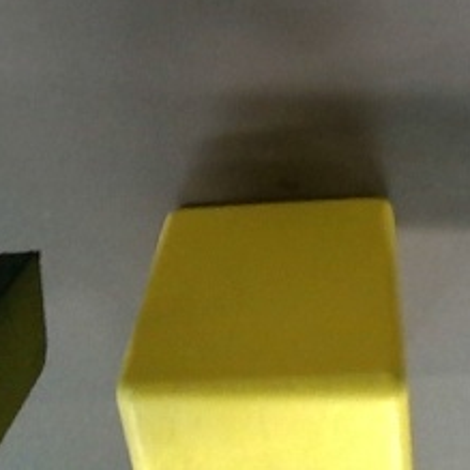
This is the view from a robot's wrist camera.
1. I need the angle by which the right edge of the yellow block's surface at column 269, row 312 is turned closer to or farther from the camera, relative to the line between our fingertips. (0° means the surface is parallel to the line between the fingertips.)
Closer to the camera by 4 degrees.
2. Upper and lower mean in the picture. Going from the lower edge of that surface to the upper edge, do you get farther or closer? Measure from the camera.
Farther.
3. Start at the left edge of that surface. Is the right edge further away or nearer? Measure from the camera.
Nearer.
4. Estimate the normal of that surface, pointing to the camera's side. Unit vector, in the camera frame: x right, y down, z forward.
[-0.14, -0.76, -0.64]
